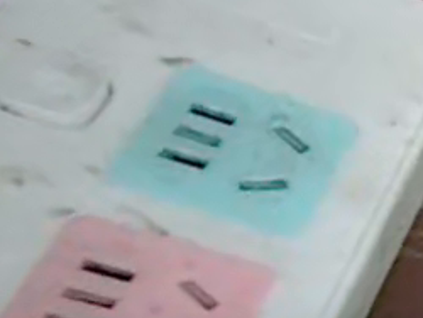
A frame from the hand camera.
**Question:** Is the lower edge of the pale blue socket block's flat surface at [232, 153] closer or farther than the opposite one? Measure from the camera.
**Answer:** Closer

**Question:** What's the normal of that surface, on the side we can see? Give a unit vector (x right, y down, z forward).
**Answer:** [-0.01, -0.61, -0.79]

